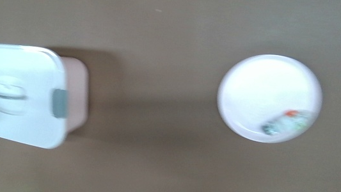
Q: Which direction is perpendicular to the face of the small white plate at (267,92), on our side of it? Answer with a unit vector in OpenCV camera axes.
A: x=-0.26, y=0.14, z=-0.96
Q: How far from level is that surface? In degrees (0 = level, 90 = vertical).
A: 1°
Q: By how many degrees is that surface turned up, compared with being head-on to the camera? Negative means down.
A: -8
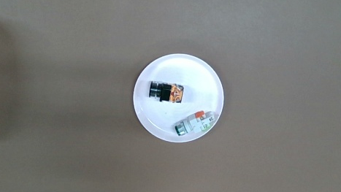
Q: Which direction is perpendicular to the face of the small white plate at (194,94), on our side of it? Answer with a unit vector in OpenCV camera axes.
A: x=-0.01, y=0.21, z=-0.98
